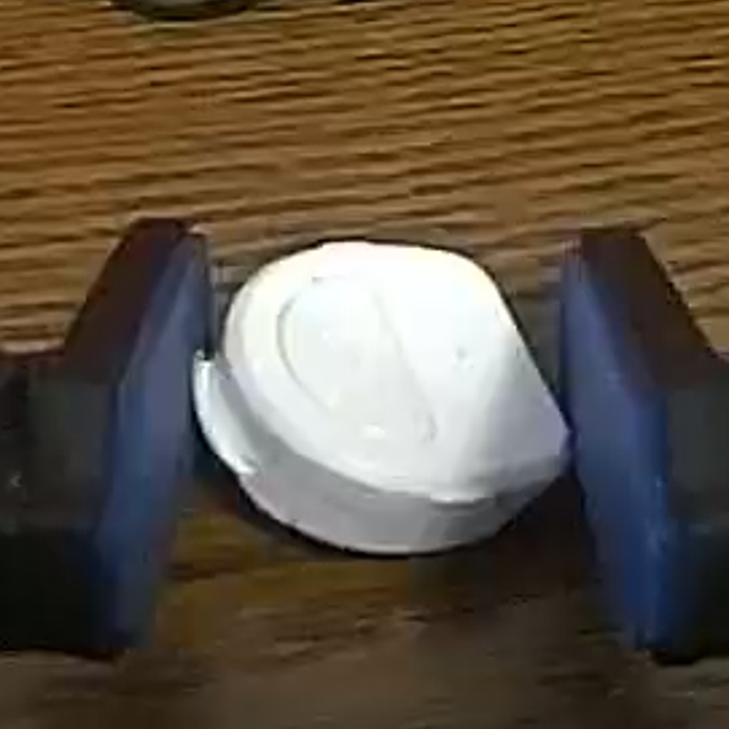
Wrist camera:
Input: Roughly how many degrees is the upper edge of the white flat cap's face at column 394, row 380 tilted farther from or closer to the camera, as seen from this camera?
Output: farther from the camera by 31°
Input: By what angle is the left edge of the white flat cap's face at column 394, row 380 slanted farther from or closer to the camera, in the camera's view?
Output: closer to the camera by 9°
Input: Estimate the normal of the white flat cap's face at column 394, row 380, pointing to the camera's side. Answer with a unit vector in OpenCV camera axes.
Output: (0.12, -0.51, -0.85)
